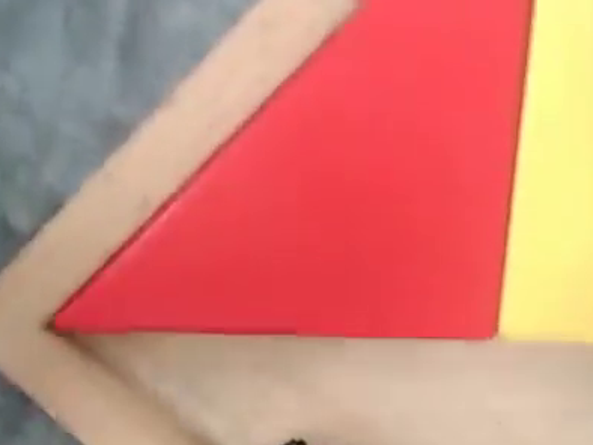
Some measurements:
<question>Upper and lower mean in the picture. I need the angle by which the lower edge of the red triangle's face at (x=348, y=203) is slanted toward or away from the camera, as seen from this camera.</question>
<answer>Away by 4 degrees.</answer>
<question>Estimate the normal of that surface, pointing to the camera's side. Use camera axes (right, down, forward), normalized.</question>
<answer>[-0.02, 0.09, -1.00]</answer>
